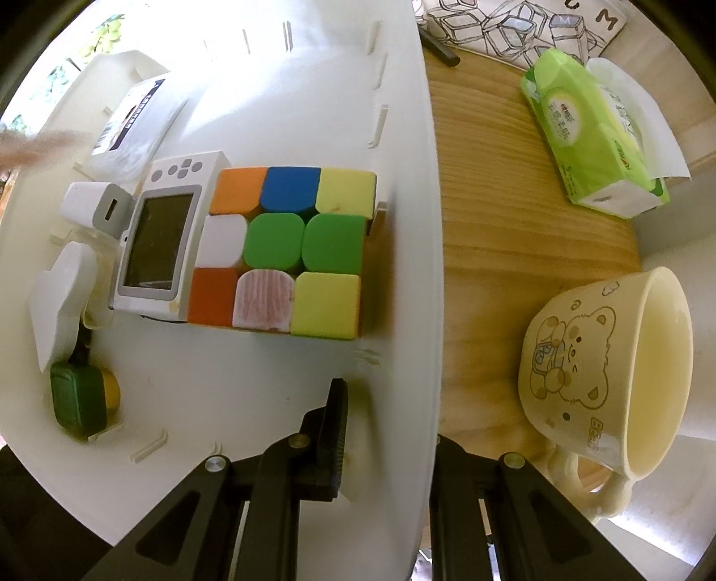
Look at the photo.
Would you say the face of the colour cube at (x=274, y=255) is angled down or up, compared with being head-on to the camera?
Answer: Up.
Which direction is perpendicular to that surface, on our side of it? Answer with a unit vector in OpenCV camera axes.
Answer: (0.01, -0.19, -0.98)
